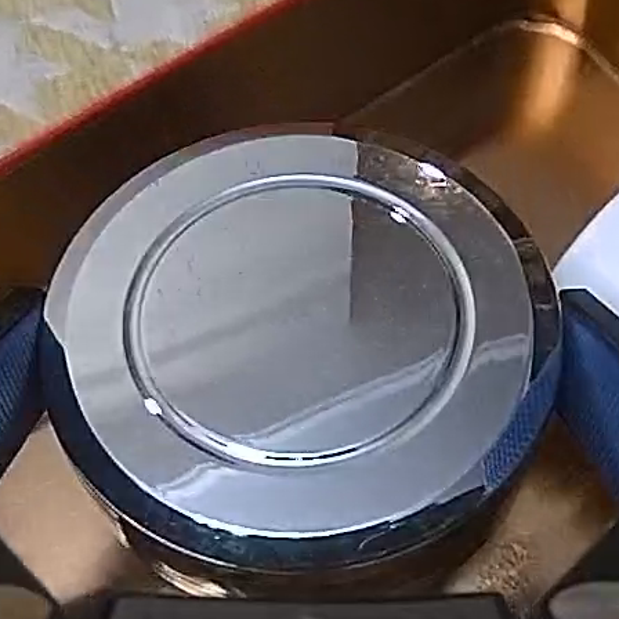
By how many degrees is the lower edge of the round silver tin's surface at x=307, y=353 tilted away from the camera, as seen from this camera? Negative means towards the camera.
-25
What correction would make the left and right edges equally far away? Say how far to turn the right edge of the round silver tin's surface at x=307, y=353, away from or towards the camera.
Turn it 3° away from the camera.
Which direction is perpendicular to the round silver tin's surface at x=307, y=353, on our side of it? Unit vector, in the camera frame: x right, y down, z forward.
(-0.05, -0.46, -0.89)
